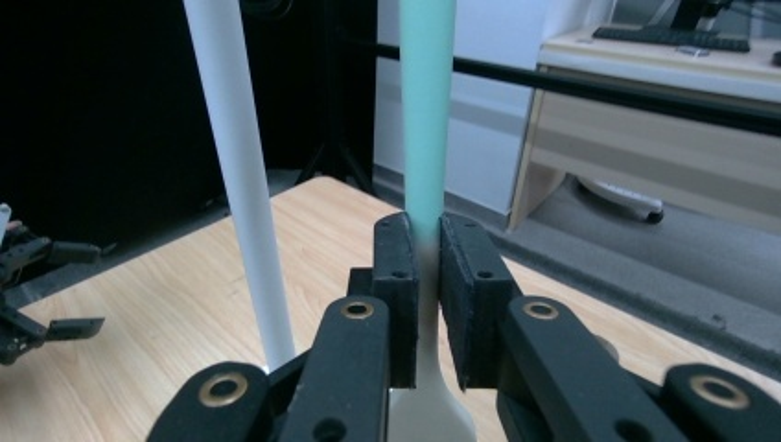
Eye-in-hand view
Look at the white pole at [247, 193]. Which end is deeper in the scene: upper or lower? lower
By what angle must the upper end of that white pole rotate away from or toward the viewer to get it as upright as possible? 0°
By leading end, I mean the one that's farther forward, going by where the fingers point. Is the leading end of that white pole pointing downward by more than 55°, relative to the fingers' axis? yes
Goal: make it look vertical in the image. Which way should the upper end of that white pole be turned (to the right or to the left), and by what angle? turn it right by 12°
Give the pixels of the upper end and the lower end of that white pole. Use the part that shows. [208, 0] and [283, 366]
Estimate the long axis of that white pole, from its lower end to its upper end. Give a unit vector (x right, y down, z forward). (0.02, -0.83, -0.56)
